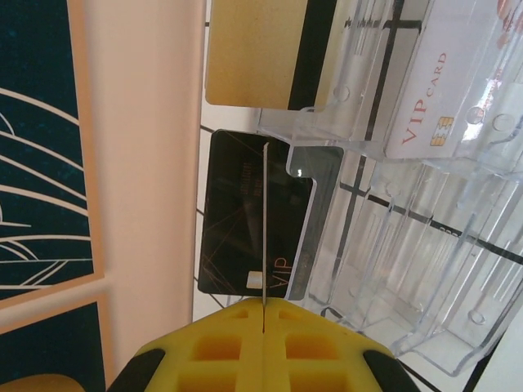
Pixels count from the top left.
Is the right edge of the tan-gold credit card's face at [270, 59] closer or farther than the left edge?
Farther
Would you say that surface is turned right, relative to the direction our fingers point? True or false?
True
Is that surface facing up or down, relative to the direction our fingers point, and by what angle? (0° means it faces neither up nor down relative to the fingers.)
4 deg down
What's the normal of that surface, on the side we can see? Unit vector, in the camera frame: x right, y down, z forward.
[0.39, 0.46, -0.80]
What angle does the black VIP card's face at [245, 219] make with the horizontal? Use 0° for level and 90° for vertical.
51 deg
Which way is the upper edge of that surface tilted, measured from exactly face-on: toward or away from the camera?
Toward
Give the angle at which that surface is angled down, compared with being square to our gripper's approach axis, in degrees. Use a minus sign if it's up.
-2
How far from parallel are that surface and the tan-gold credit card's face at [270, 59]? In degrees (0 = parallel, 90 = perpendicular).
22 deg
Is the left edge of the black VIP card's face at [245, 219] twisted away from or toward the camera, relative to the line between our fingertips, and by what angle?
1 deg toward
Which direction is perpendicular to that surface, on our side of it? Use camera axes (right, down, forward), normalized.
[0.02, 0.41, -0.91]
